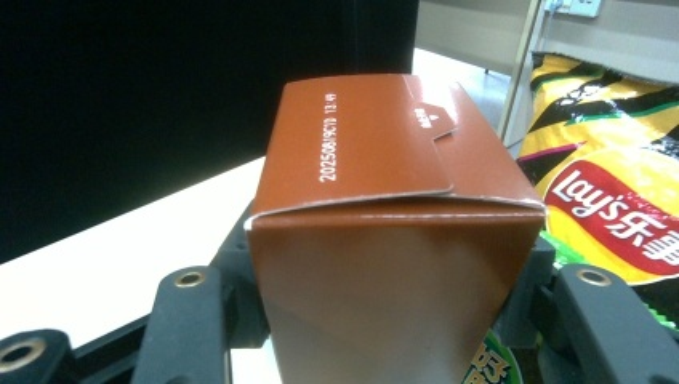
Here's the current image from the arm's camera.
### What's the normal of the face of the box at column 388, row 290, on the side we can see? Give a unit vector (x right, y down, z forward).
x=0.02, y=0.60, z=-0.80

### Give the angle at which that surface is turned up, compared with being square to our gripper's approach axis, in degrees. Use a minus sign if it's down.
-19

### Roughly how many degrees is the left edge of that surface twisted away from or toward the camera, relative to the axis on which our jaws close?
Toward by 1 degree.

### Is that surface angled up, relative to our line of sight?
Nope.

